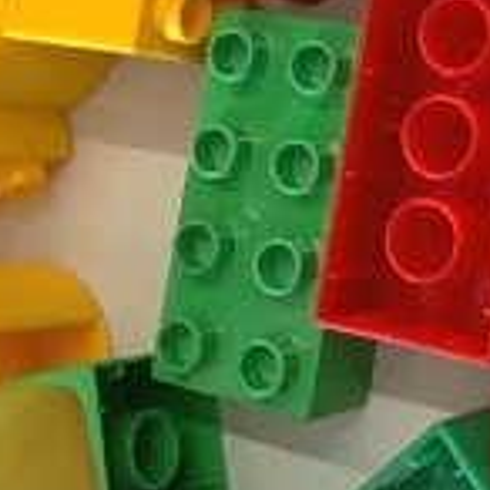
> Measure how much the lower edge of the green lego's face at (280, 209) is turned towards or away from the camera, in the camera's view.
0 degrees
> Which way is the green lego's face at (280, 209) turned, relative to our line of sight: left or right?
left
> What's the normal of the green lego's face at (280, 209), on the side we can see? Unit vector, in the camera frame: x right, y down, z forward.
[-0.56, 0.03, -0.82]
